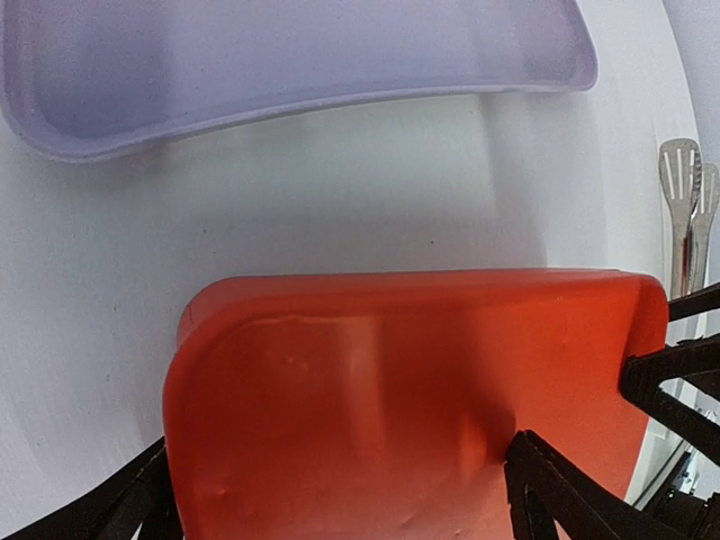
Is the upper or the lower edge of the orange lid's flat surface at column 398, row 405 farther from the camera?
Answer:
lower
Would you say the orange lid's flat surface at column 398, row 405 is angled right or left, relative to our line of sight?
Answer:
right
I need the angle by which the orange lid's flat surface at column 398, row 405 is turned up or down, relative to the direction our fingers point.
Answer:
20° up
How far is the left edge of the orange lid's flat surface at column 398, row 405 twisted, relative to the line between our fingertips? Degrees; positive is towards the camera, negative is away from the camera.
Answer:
19
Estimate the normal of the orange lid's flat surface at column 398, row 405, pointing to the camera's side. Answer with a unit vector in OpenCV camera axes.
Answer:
x=0.34, y=0.10, z=-0.93
